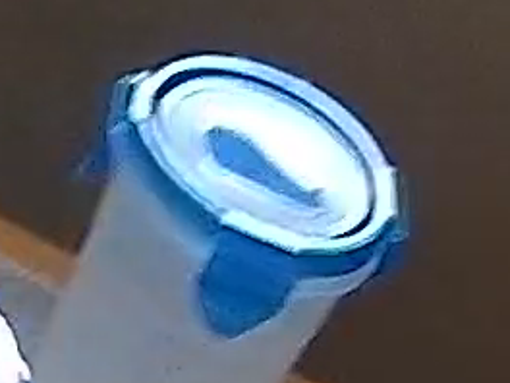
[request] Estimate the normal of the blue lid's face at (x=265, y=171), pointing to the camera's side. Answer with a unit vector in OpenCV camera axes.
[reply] (0.38, -0.75, -0.54)
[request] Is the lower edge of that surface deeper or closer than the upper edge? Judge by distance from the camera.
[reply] Closer.
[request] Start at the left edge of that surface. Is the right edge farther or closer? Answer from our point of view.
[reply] Farther.
